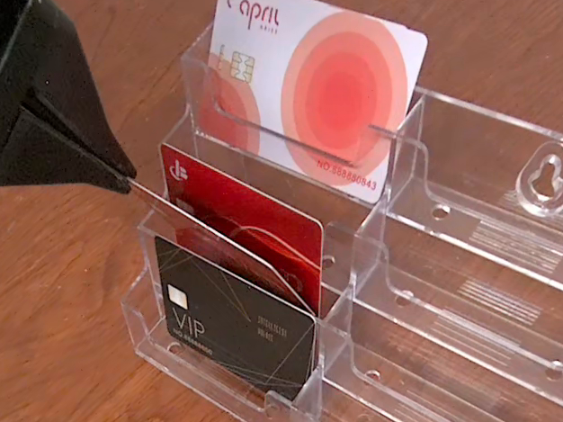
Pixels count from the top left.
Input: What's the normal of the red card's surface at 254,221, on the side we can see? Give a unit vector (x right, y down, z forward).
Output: x=-0.58, y=0.34, z=-0.74
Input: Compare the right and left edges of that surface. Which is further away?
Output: The left edge
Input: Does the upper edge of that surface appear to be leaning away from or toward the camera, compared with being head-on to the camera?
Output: Toward the camera
